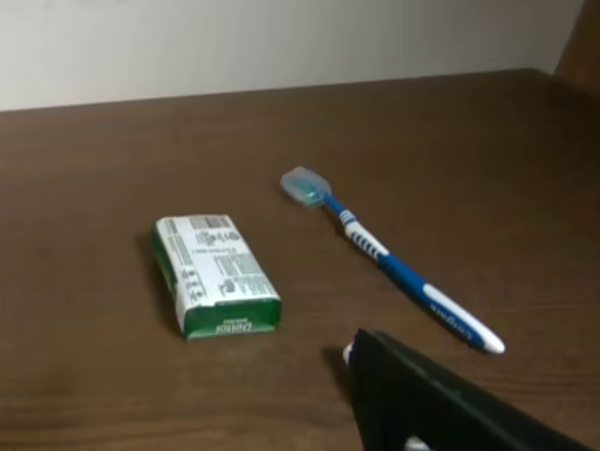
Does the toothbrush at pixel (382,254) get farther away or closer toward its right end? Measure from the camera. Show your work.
Ends: right (497,356); left (290,170)
Axis, left to right (right, down, forward): (0.50, 0.55, -0.67)
Result: closer

